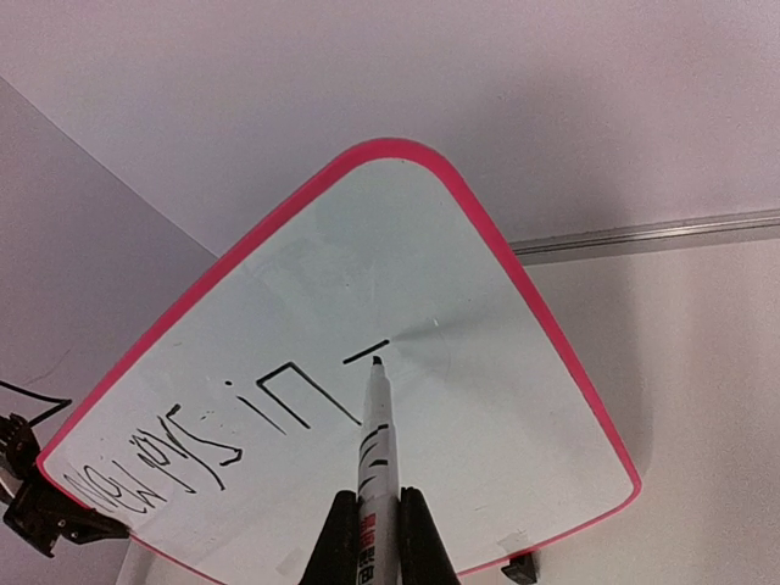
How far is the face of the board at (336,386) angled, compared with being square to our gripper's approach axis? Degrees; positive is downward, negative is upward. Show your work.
Normal (right, down, forward): (0.00, 0.50, -0.86)
Fingers: (-0.02, -0.44, 0.90)
Result: 4

